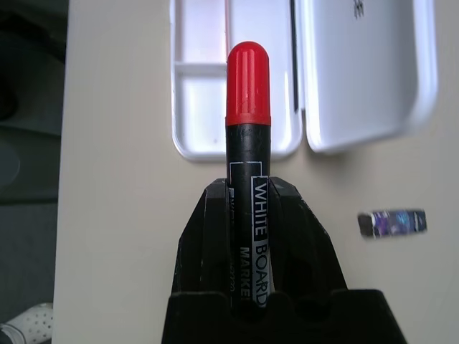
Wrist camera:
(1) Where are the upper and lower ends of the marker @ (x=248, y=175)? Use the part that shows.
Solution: (x=243, y=41) and (x=252, y=311)
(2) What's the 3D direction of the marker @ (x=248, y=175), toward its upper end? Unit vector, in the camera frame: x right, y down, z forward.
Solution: x=-0.03, y=-1.00, z=0.07
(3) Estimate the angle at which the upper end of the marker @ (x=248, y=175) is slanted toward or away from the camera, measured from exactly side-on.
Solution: 4 degrees away
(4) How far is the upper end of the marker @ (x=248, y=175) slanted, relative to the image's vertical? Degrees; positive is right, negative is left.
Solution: -2
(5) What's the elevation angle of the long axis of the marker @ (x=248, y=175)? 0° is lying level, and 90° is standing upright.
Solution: 0 degrees
